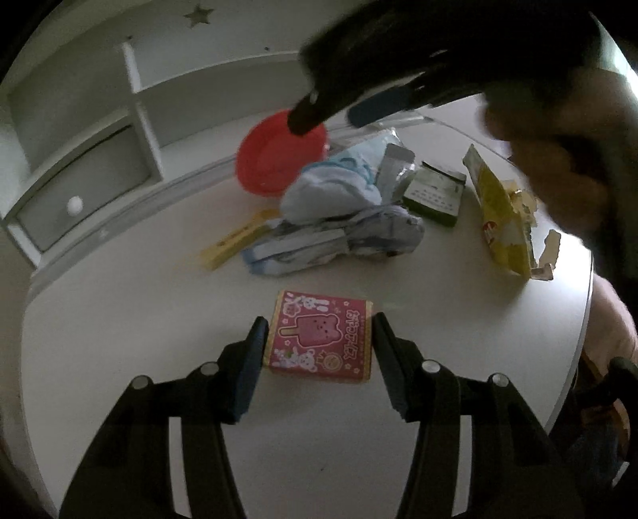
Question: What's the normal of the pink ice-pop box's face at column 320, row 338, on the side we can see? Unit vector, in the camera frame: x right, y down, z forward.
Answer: [0.03, -0.66, -0.75]

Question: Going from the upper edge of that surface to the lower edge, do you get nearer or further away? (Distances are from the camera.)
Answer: nearer

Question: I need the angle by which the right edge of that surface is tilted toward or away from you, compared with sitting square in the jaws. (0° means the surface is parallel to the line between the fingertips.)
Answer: 1 degree away from me

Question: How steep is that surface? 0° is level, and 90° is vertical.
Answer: 3 degrees

